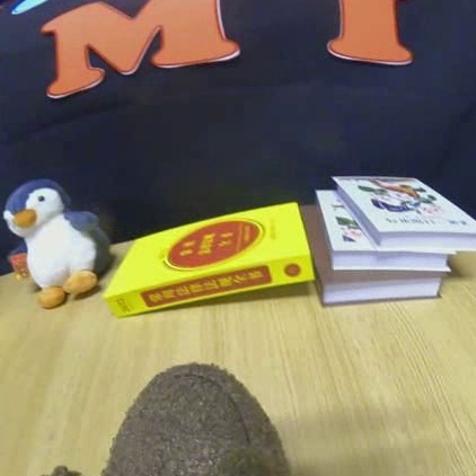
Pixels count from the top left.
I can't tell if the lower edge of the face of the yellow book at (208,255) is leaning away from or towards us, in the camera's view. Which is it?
towards

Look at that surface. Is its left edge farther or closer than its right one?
farther

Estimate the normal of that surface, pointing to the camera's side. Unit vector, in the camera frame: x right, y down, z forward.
(-0.25, -0.86, -0.44)

